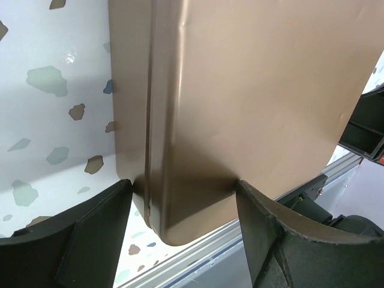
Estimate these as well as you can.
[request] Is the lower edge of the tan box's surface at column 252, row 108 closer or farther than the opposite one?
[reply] farther
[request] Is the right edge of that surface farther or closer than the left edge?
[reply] farther
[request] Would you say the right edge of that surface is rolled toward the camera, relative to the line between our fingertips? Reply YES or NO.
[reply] NO
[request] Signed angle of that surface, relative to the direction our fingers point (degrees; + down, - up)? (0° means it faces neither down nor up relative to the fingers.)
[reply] -14
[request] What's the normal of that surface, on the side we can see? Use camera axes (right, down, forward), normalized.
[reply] (0.55, 0.47, -0.70)
